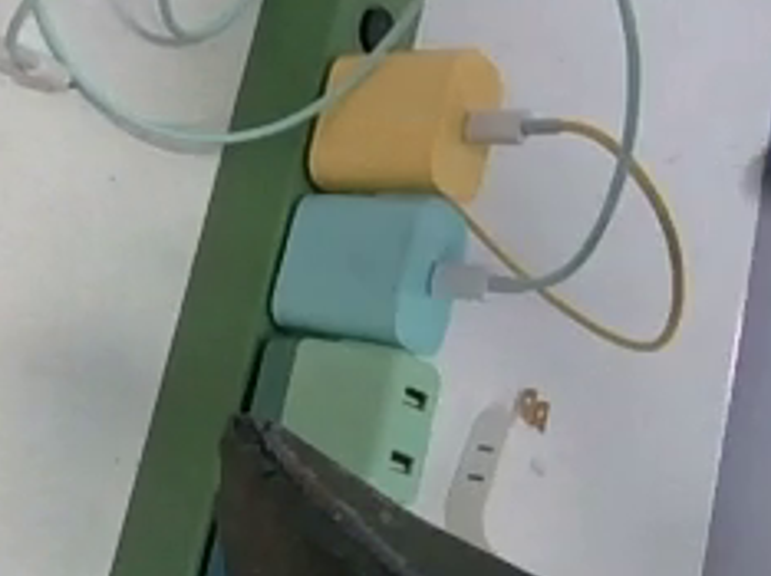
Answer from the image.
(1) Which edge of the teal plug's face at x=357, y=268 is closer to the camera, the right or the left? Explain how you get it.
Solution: Normal (right, down, forward): (-0.45, -0.30, -0.84)
Result: The right edge
